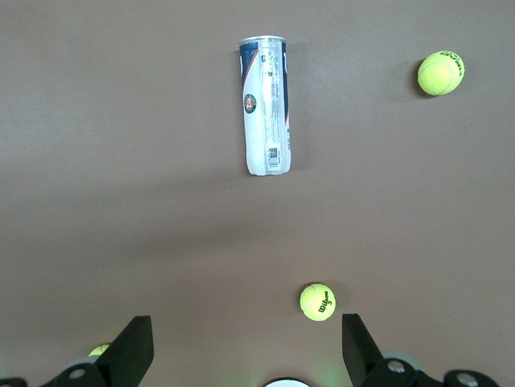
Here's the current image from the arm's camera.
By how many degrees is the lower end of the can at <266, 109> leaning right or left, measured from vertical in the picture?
3° right

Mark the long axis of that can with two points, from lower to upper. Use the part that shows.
<270, 174> and <261, 36>

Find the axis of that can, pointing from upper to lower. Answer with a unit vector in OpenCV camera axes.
x=0.07, y=0.98, z=0.20

